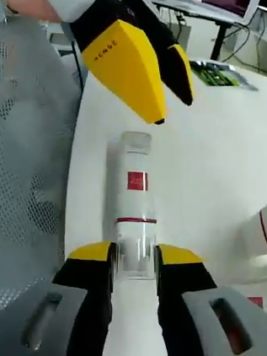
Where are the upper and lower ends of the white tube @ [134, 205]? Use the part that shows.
[132, 131] and [137, 279]

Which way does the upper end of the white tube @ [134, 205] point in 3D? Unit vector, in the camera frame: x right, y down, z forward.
(-0.02, -0.91, 0.41)

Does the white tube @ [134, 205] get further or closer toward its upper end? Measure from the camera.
Further

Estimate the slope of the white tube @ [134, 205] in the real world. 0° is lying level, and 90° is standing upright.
6 degrees

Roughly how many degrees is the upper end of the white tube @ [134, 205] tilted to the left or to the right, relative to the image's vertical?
To the left by 2 degrees

